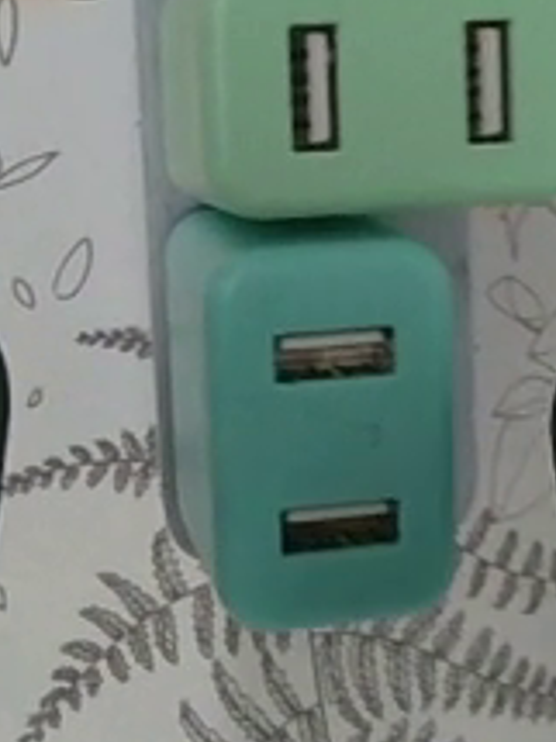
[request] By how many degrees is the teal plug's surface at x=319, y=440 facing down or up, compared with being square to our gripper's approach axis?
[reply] 44 degrees up
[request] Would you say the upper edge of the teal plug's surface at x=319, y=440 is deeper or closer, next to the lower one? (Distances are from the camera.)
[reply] Closer
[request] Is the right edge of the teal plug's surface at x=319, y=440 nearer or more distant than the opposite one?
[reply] More distant
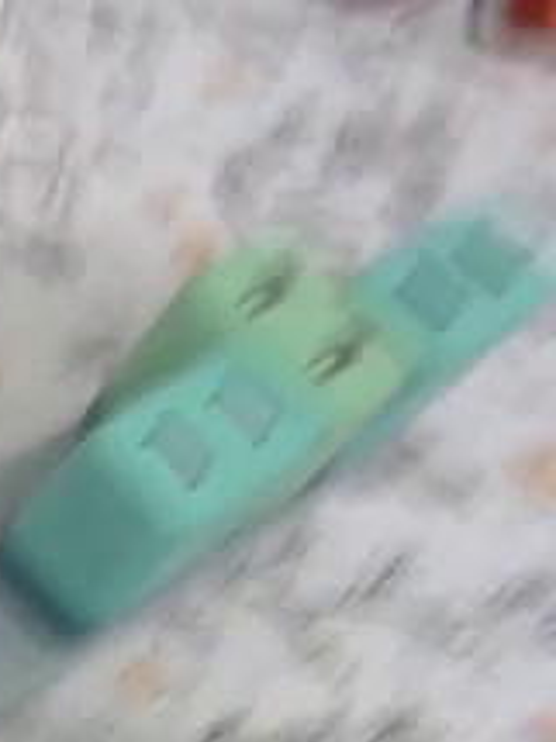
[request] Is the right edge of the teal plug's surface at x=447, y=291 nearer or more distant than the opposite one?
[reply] More distant
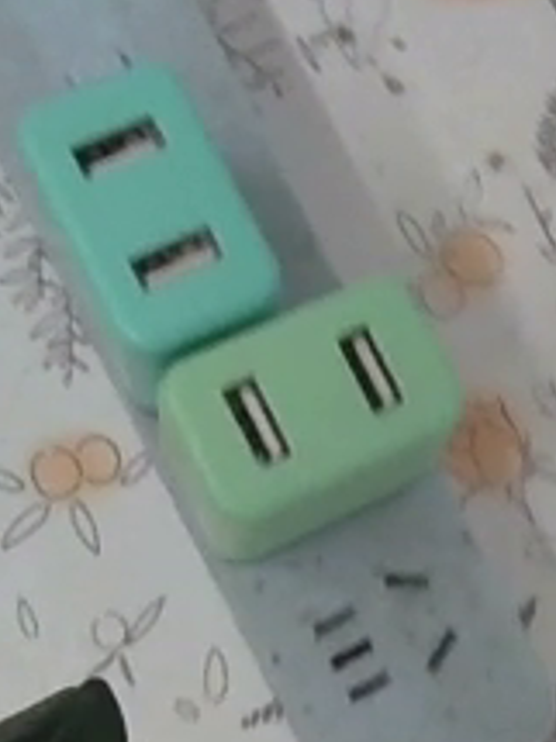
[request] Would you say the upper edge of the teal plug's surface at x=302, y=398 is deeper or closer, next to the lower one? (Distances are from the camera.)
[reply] Deeper
